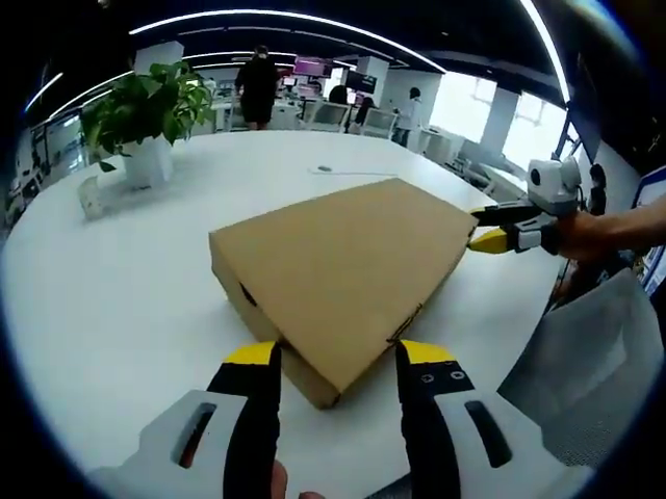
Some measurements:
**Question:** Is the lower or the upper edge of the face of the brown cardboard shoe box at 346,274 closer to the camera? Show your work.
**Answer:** Normal (right, down, forward): (0.16, -0.75, -0.65)
Result: the lower edge

